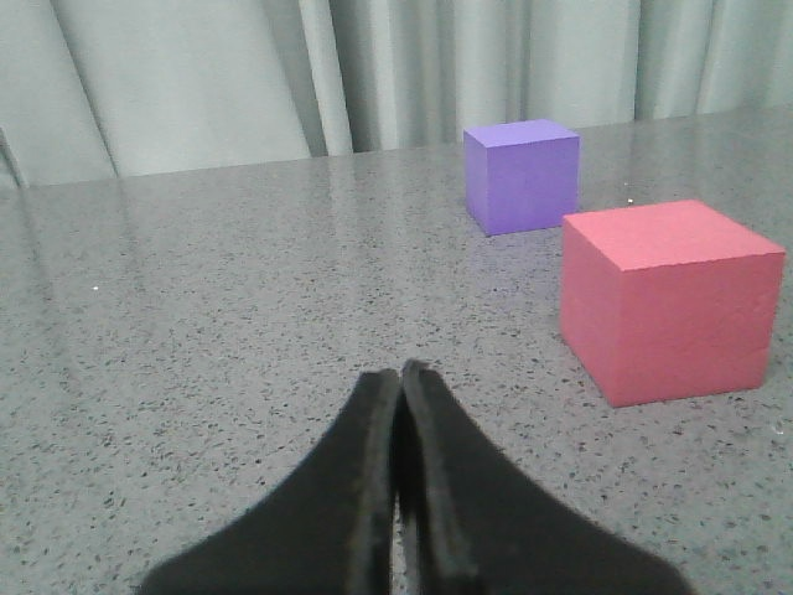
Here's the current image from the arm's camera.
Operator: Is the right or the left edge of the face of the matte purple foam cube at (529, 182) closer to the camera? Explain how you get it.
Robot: Normal (right, down, forward): [0.13, 0.46, -0.88]
Result: The left edge
